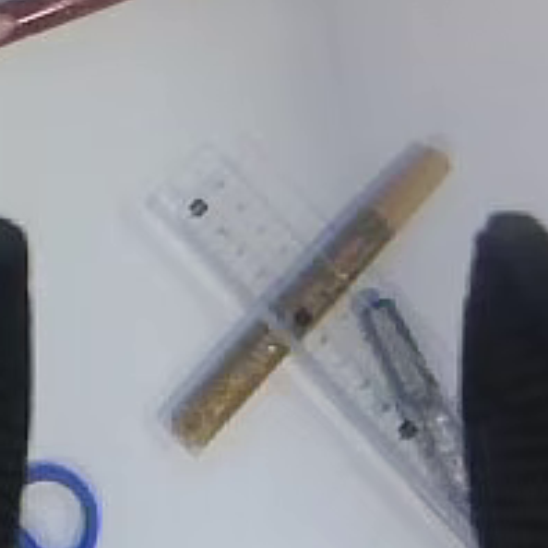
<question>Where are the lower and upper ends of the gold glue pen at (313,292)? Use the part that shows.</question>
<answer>(179,439) and (441,151)</answer>
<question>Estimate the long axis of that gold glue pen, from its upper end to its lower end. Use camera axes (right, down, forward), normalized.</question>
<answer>[-0.68, 0.71, -0.15]</answer>
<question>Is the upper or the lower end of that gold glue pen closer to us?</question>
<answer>The lower end.</answer>
